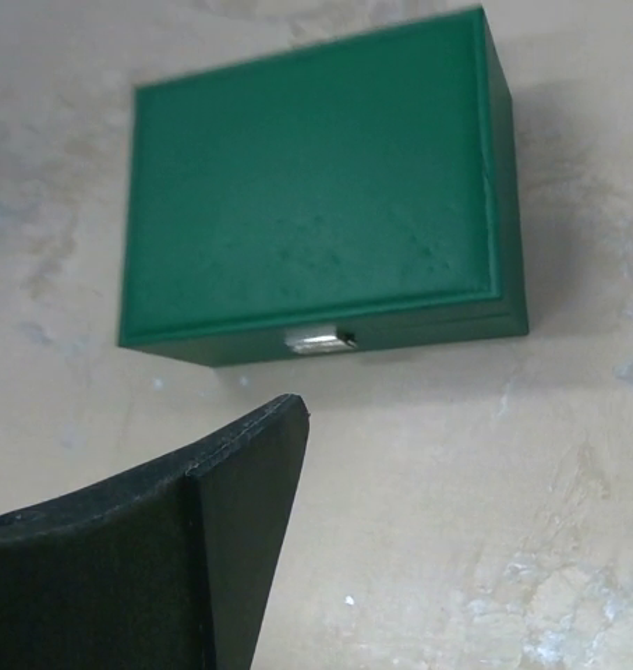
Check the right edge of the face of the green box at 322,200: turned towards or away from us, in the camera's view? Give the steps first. Normal (right, down, forward): x=-0.48, y=-0.21, z=-0.85
Result: towards
